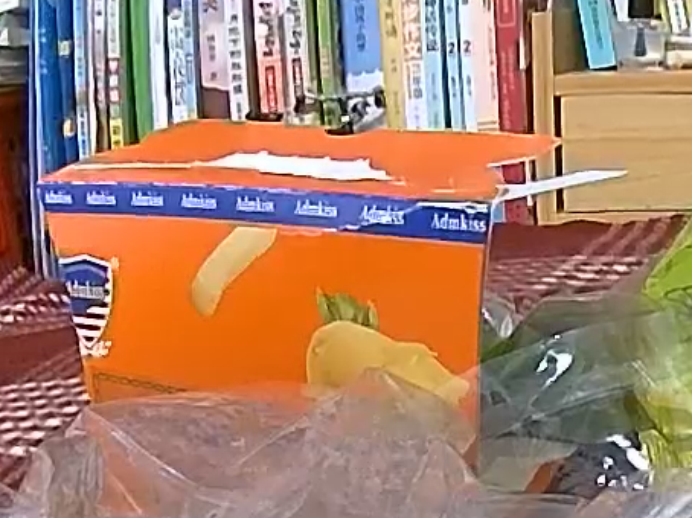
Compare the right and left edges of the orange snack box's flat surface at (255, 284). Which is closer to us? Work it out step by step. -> Normal (right, down, forward): [-0.61, 0.16, -0.77]
Result: The right edge.
